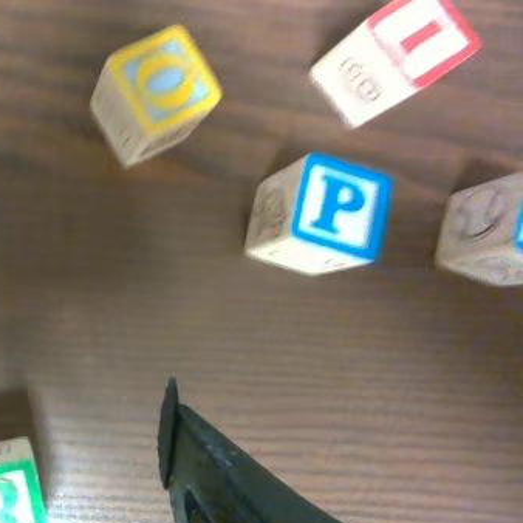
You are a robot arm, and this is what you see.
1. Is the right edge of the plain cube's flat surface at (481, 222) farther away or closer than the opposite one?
Closer
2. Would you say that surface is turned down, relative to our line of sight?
No
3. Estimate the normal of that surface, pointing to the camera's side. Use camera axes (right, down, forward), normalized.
[-0.86, -0.32, -0.39]
